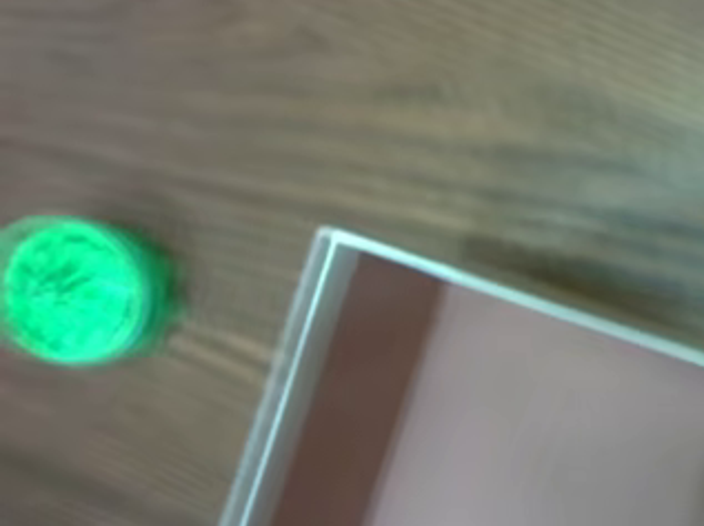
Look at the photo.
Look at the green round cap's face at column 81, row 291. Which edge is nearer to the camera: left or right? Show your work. Normal (right, down, forward): [-0.44, -0.01, -0.90]
Result: Right.
